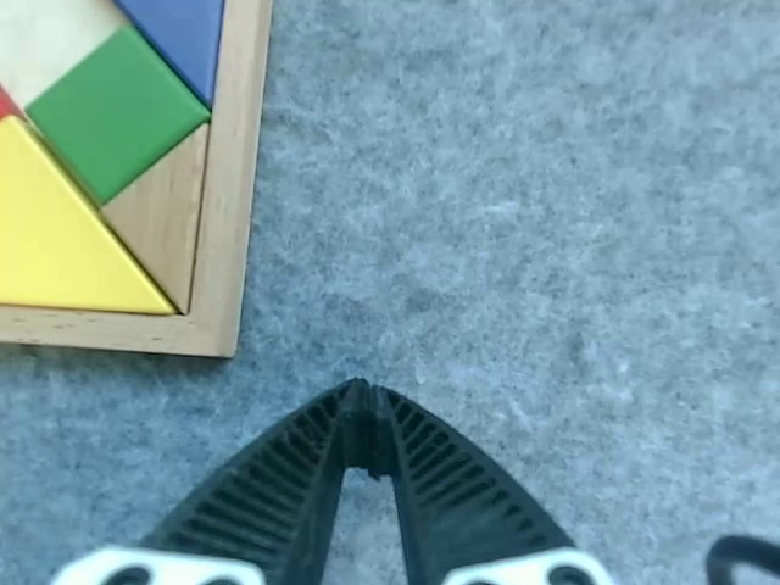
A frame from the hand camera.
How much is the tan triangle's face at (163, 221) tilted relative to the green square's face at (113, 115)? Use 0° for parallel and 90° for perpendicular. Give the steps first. Normal (right, down, forward): x=-0.04, y=-0.11, z=-0.99
Other normal: x=-0.06, y=-0.13, z=-0.99
Result: 1 deg
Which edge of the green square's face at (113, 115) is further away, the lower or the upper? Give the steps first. Normal (right, down, forward): x=-0.06, y=-0.13, z=-0.99
Result: the upper edge
